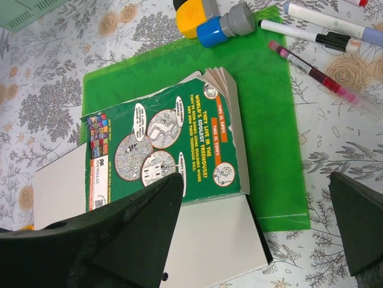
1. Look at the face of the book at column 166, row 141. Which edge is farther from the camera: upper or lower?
Upper
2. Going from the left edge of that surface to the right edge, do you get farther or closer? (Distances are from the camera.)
Closer
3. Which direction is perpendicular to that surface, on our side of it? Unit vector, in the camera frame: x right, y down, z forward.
(-0.55, -0.21, -0.81)
